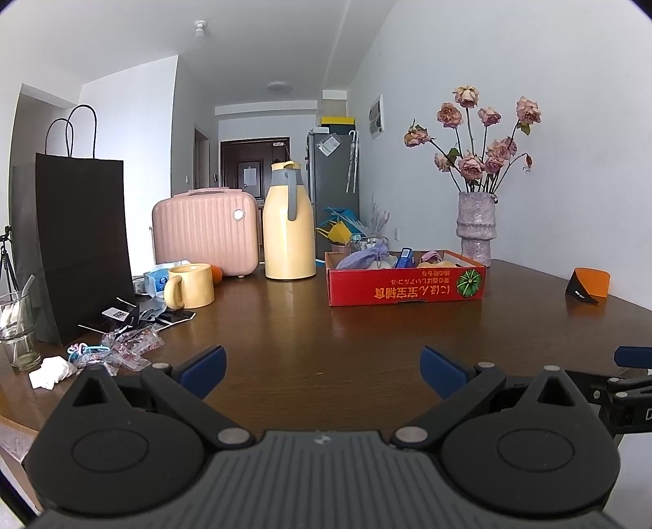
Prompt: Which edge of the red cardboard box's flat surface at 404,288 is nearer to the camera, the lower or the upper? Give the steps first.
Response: Normal (right, down, forward): x=0.02, y=0.23, z=-0.97
Result: the upper edge

